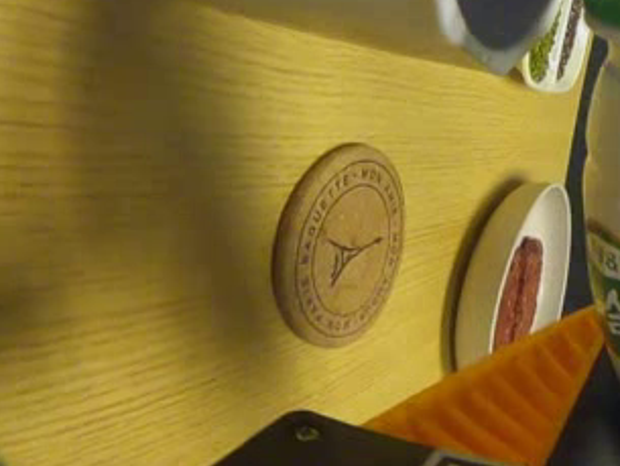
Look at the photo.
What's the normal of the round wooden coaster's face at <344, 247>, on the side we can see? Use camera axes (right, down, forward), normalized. [0.81, 0.20, -0.55]
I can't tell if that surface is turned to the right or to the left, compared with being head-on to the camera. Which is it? Right
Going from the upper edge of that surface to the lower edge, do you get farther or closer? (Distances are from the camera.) Farther
